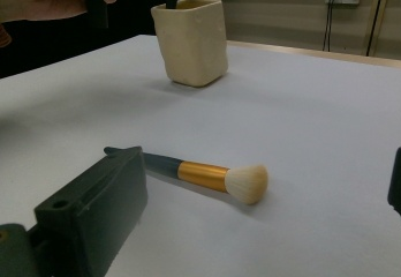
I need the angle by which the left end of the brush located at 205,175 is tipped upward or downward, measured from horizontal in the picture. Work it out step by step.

Ends: left 141,160; right 266,189
Result: 13 degrees up

